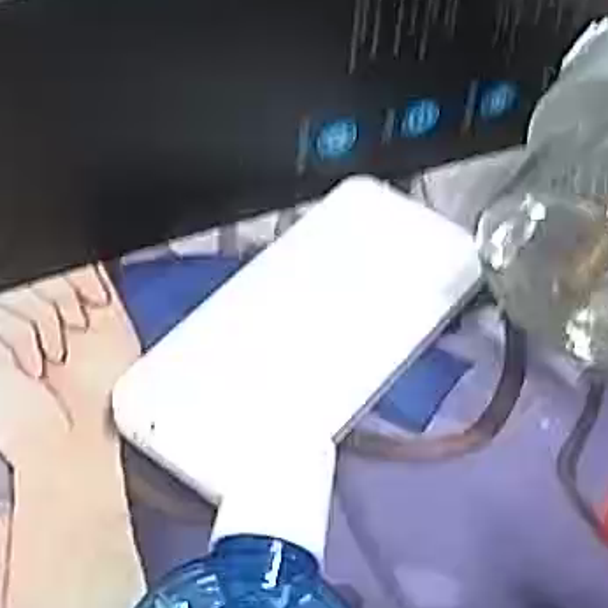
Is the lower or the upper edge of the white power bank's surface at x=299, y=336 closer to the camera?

lower

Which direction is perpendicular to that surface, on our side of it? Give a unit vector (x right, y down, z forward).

x=0.09, y=-0.63, z=-0.77

